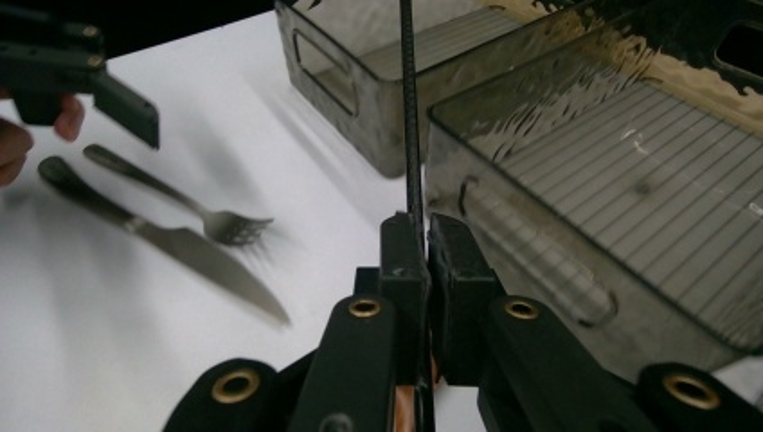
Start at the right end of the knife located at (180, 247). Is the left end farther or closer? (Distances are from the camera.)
farther
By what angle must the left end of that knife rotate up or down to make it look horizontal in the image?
turn it down by 29 degrees
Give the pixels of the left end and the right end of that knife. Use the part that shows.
(34, 168) and (295, 310)
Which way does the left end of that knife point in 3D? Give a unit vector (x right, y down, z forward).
x=-0.88, y=-0.36, z=0.32
